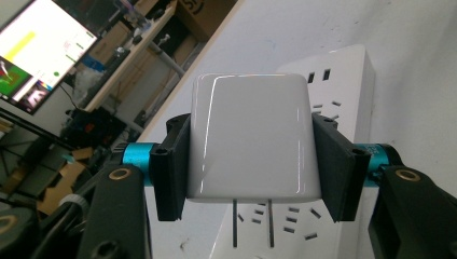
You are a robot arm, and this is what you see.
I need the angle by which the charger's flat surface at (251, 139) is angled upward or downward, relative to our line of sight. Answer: Up by 20 degrees.
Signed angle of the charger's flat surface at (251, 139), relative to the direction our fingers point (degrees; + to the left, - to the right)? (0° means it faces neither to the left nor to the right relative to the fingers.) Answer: 3
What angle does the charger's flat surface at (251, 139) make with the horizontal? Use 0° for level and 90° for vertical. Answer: 39 degrees.
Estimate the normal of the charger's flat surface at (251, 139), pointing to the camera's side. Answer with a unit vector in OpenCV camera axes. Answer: x=-0.05, y=-0.38, z=-0.92
